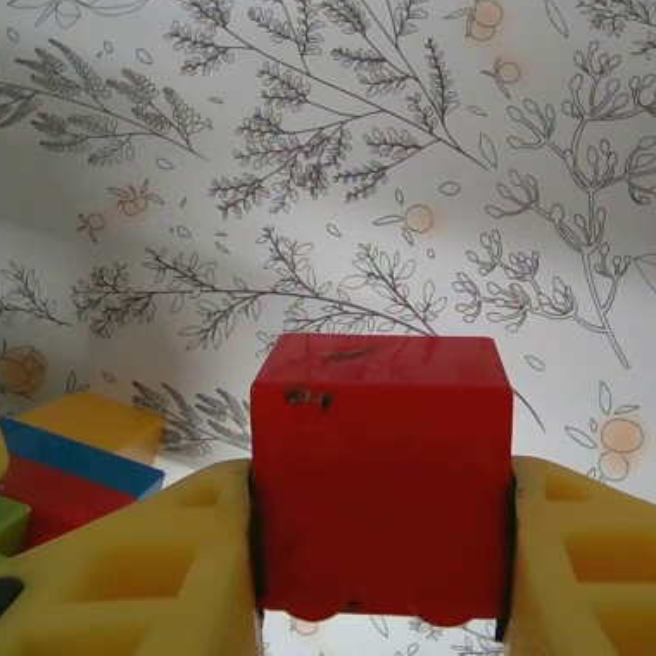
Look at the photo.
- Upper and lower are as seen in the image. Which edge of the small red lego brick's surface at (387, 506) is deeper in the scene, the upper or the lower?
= Lower
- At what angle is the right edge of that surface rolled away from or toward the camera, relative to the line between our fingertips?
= Toward by 2 deg
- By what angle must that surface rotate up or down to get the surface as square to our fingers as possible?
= Turn it down by 17 deg
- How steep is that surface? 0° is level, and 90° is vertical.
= 9 deg
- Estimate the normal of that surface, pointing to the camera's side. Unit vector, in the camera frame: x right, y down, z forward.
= (-0.10, 0.27, -0.96)
